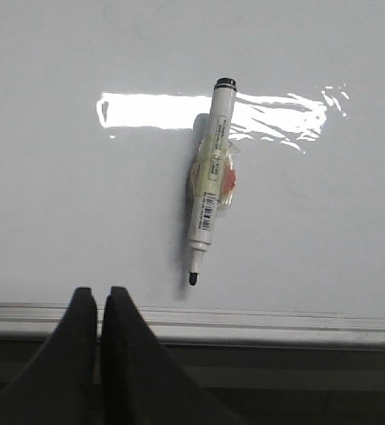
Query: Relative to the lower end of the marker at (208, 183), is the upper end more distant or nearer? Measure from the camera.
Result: more distant
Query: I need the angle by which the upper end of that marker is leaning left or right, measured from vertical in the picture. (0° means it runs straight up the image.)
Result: 9° right
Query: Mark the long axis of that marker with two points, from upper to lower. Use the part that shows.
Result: (225, 78) and (191, 285)
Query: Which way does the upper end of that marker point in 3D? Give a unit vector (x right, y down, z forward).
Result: [0.16, -0.97, 0.18]
